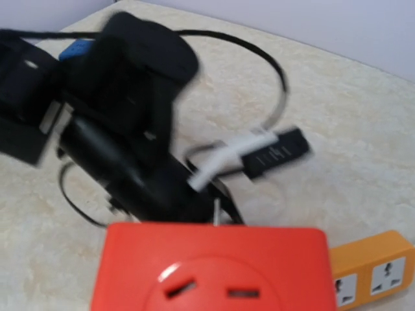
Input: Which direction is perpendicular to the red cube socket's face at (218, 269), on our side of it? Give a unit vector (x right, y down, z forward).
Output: x=-0.02, y=-0.66, z=-0.75
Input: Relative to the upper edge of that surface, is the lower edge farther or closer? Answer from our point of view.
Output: closer
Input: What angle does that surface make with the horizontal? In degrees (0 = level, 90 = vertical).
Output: 3 degrees
